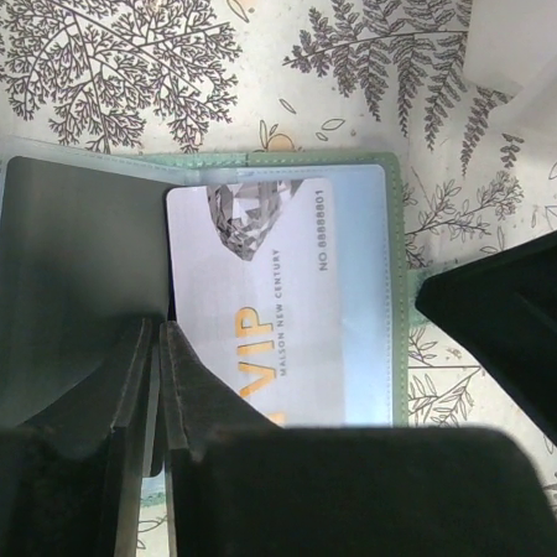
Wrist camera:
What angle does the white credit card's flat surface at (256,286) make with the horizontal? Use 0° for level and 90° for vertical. 4 degrees
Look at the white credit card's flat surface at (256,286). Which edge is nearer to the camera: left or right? Left
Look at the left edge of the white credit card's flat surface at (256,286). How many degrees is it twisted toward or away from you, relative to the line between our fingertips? 23 degrees toward
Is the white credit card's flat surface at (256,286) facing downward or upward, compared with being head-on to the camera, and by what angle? 5 degrees down
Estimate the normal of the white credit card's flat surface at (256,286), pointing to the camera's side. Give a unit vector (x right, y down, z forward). [0.58, 0.06, -0.81]
